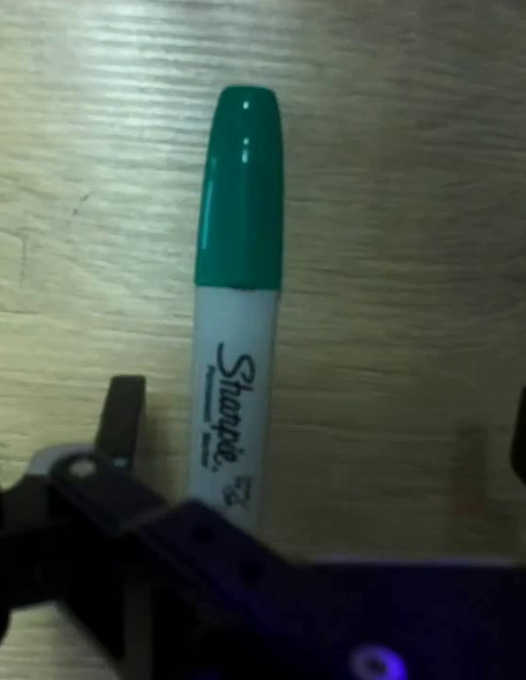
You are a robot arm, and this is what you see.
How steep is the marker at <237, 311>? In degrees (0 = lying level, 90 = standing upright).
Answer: 1 degree
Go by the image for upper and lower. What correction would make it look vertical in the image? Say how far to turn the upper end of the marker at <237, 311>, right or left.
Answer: turn it 3 degrees left
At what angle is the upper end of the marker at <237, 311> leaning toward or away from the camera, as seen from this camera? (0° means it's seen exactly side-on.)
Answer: 0 degrees
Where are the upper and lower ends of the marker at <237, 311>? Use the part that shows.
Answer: <249, 86> and <225, 528>
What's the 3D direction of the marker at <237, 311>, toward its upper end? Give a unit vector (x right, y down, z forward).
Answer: x=0.06, y=-1.00, z=-0.04
